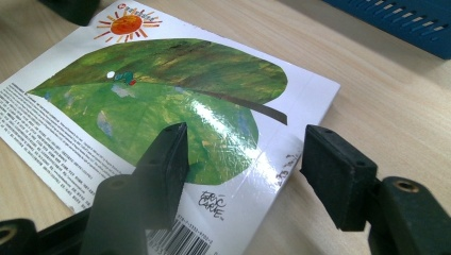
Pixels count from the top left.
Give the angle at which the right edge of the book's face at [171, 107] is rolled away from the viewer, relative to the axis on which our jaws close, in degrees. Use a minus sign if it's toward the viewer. -6
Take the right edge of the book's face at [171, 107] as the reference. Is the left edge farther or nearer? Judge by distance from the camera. farther
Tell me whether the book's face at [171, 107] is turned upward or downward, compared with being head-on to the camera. up
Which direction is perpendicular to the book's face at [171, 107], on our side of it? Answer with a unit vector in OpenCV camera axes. (-0.10, -0.51, -0.85)
